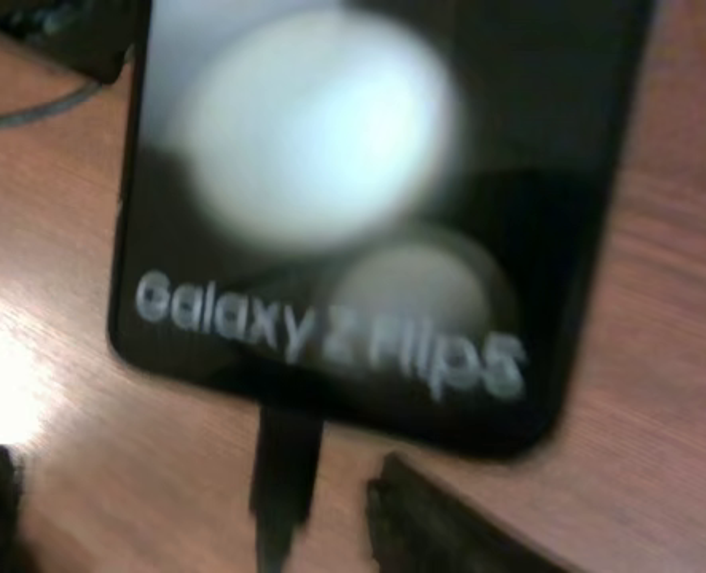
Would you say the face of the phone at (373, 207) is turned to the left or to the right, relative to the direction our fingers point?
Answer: Left
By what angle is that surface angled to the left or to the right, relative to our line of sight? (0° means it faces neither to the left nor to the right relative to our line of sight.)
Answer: Left by 5 deg
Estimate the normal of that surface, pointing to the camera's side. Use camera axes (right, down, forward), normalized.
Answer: (-0.12, 0.05, -0.99)
